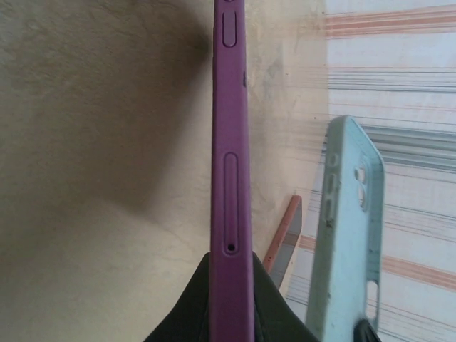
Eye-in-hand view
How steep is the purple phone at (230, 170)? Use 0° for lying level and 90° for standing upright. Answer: 17 degrees
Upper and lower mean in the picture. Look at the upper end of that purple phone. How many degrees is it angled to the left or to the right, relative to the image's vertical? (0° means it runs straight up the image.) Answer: Left by 1 degree
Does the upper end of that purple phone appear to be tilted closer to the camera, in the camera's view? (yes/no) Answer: No
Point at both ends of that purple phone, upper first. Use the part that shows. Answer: (227, 0) and (232, 341)
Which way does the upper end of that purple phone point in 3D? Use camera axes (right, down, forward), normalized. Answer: [-0.01, -0.96, 0.29]
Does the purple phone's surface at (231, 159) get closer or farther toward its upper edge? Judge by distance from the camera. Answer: Farther
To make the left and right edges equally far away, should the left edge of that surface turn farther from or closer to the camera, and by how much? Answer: Turn it farther from the camera by 5 degrees
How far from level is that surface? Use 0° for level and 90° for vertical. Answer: 65 degrees
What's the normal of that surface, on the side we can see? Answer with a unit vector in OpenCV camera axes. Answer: [0.08, -0.29, -0.95]
